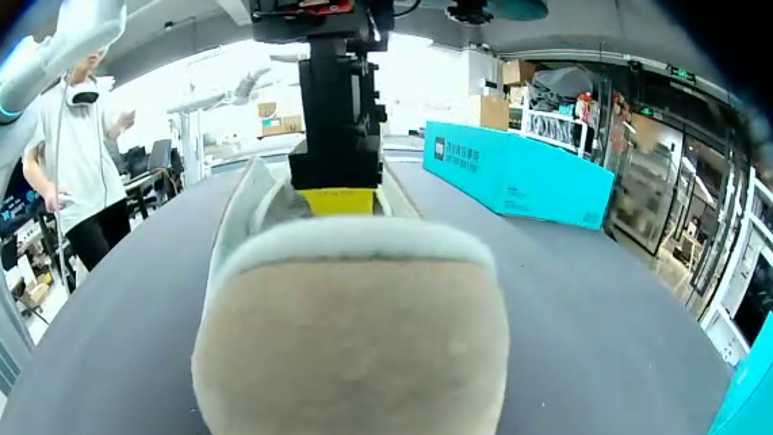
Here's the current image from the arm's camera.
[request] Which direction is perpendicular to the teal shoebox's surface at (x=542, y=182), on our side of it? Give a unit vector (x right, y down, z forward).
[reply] x=0.21, y=0.36, z=-0.91
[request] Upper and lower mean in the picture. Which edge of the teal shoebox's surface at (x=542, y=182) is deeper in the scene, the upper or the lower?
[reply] The lower edge
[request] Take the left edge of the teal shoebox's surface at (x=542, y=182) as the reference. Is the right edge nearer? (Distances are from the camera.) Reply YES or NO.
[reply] NO
